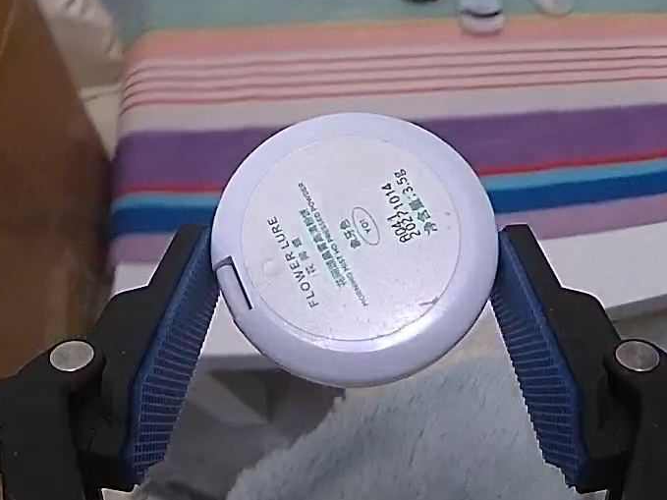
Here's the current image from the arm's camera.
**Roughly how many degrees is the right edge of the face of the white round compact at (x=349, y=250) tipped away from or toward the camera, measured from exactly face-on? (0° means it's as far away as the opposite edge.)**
3° toward the camera

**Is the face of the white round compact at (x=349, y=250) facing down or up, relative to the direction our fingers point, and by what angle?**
45° up

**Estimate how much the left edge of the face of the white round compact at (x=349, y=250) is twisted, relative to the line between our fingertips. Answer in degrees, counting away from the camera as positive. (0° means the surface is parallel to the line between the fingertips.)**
3

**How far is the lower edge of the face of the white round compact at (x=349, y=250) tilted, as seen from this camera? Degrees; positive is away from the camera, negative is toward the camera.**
-14

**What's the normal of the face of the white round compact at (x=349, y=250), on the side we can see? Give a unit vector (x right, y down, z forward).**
(-0.07, -0.25, -0.97)

